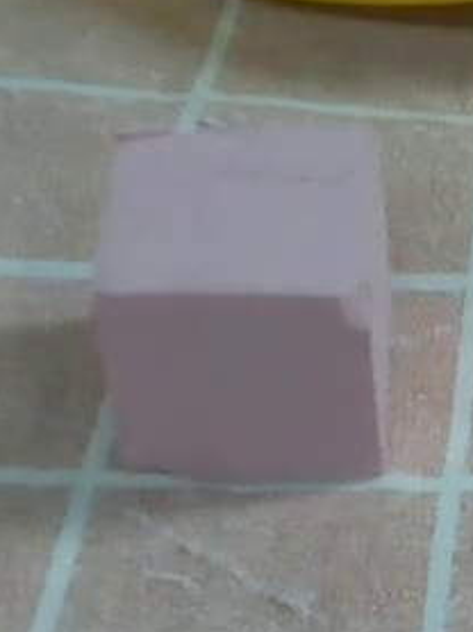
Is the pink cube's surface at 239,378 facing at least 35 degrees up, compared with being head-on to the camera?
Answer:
No
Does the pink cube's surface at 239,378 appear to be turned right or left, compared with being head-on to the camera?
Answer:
Left
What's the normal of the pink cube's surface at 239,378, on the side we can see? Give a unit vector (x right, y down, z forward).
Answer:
x=-0.17, y=0.72, z=-0.68
